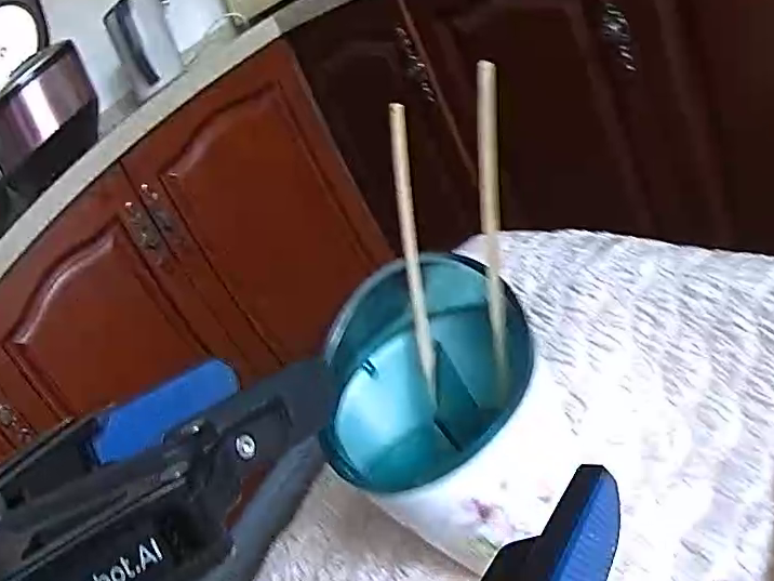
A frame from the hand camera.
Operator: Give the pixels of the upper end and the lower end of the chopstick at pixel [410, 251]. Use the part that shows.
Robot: [397, 101] and [435, 399]
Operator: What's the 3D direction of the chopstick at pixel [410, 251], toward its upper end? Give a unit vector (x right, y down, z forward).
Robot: (-0.16, -0.98, -0.09)
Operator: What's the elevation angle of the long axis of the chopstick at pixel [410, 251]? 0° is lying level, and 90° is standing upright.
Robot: 58 degrees
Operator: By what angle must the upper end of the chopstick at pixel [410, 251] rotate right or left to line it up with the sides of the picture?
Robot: turn it 7 degrees right
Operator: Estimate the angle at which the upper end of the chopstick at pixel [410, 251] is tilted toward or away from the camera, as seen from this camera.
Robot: 2 degrees toward the camera
